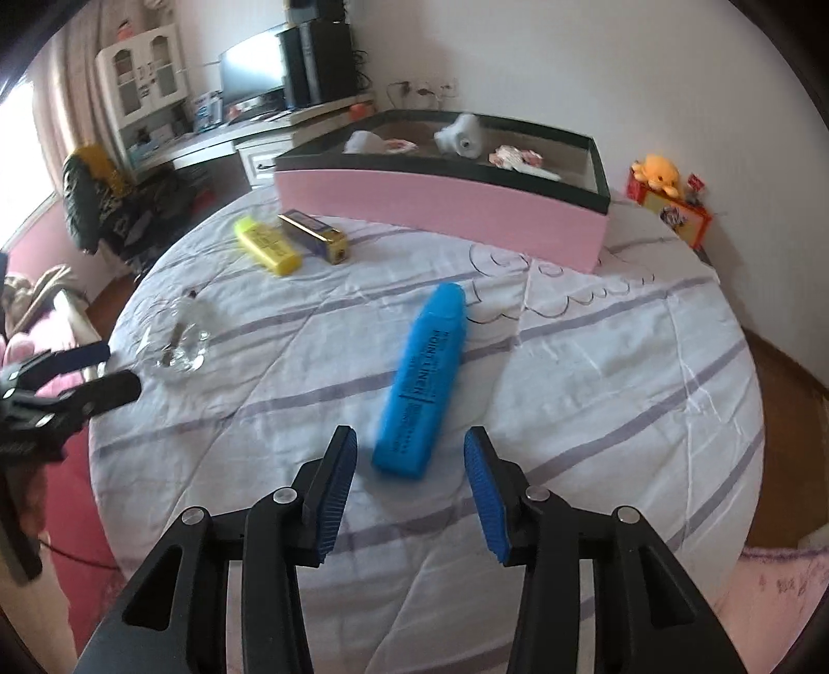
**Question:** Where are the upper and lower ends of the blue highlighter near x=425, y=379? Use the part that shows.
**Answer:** x=453, y=283 and x=395, y=474

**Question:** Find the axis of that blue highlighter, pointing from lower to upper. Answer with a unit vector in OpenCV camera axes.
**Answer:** x=0.27, y=-0.77, z=0.58

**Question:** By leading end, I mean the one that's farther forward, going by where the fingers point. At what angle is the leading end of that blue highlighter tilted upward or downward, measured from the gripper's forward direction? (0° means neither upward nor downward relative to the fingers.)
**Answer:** upward by 42 deg

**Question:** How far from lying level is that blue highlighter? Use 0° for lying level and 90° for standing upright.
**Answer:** 4 deg

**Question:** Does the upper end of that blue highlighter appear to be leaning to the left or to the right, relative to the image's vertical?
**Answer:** to the right

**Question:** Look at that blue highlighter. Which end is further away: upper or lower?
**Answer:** the upper end

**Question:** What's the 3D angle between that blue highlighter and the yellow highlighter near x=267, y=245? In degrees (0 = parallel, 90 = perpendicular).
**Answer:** 61 deg

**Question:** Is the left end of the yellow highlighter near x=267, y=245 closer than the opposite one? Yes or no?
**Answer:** no

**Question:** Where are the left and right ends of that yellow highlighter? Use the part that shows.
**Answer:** x=237, y=220 and x=296, y=271

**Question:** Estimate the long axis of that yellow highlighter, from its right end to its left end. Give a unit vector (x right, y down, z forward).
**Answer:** x=-0.71, y=-0.55, z=0.44

